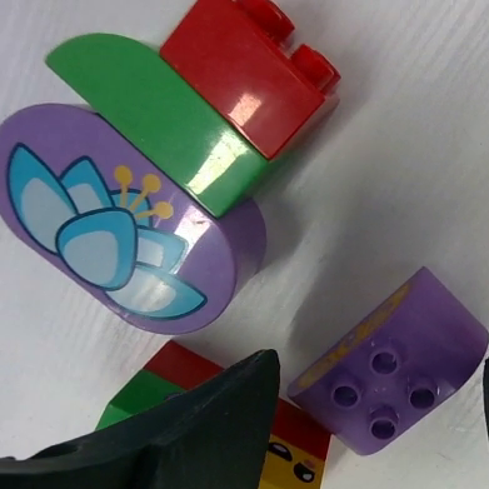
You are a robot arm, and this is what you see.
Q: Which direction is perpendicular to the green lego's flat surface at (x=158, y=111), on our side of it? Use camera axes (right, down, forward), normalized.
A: [-0.26, 0.27, -0.93]
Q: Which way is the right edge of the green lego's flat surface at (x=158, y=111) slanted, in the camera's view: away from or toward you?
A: toward
